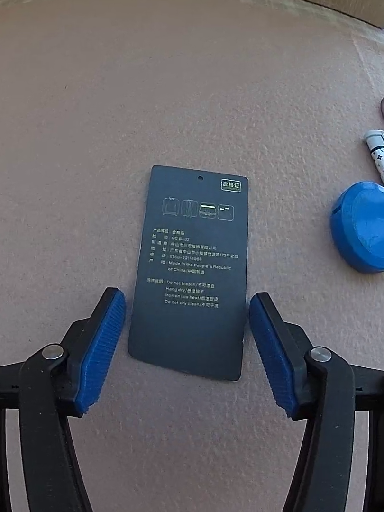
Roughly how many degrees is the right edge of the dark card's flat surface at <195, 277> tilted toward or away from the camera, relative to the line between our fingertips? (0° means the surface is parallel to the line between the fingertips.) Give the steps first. Normal (right, down, forward): x=0.06, y=-0.23, z=-0.97
Line between the fingertips: x=1.00, y=0.00, z=0.03
Result: 2 deg away from the camera.
